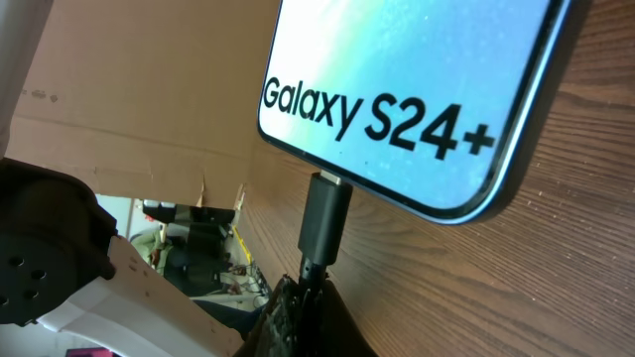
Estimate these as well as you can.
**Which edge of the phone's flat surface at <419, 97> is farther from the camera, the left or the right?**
The left edge.

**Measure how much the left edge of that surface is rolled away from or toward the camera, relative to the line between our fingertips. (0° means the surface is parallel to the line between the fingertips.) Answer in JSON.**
{"direction": "away", "degrees": 46}

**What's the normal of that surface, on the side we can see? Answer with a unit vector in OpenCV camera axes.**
(-0.71, -0.07, -0.70)

